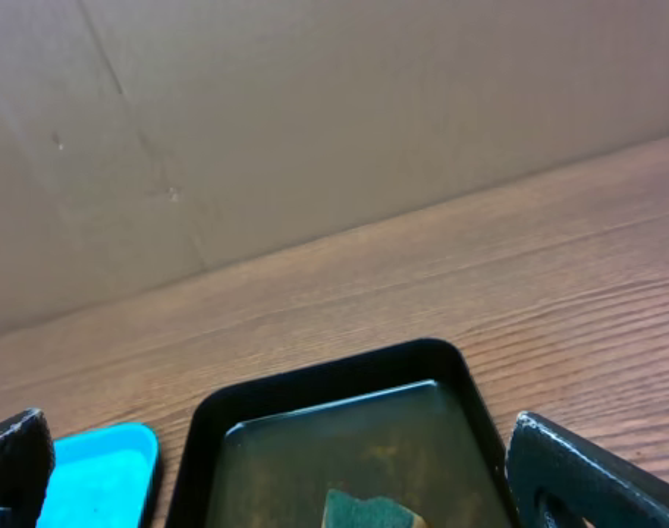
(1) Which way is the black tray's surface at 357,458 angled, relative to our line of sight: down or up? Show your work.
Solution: Normal (right, down, forward): [-0.28, -0.84, -0.46]
Result: Up
